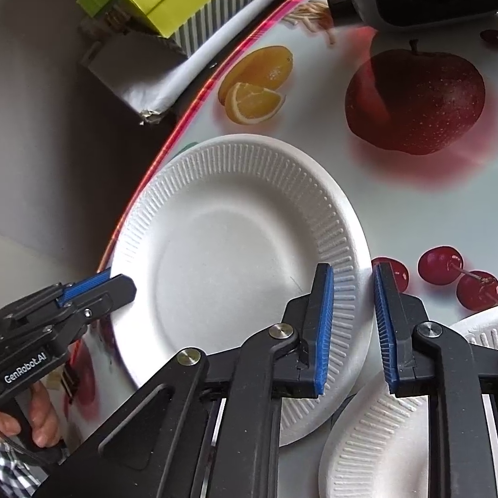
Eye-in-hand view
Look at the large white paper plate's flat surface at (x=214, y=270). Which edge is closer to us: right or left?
right
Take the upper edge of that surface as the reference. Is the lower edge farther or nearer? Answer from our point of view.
nearer
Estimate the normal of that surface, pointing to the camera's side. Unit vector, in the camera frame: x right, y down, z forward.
[-0.53, -0.18, -0.83]
